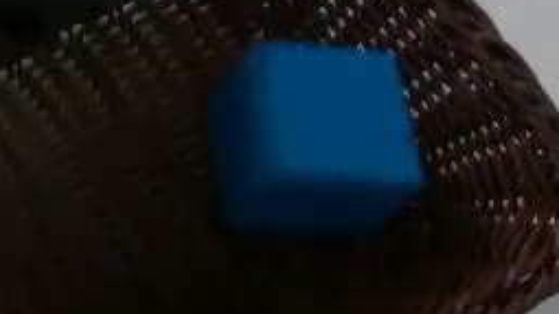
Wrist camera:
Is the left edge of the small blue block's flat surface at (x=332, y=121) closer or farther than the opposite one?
Closer.

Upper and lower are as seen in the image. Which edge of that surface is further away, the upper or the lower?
The upper edge.

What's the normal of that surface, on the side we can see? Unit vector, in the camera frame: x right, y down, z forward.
(0.29, -0.41, -0.87)

